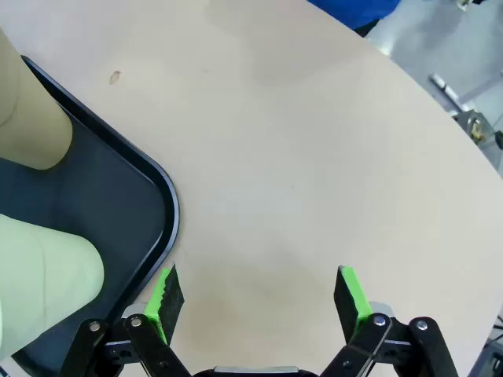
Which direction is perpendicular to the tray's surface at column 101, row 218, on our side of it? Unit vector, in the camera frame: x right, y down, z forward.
[0.11, -0.19, -0.98]
